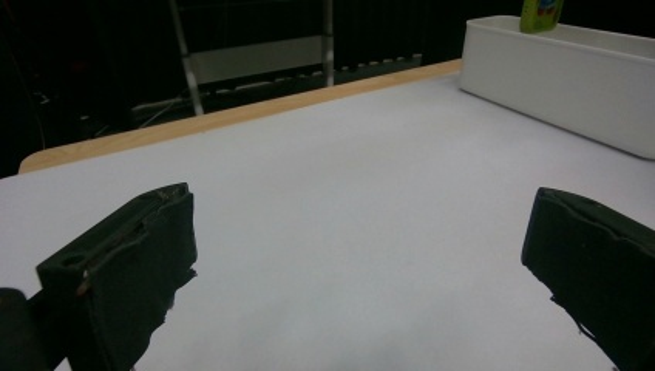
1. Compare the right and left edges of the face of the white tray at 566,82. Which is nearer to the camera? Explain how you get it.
Normal (right, down, forward): (-0.84, 0.36, -0.41)
Result: Right
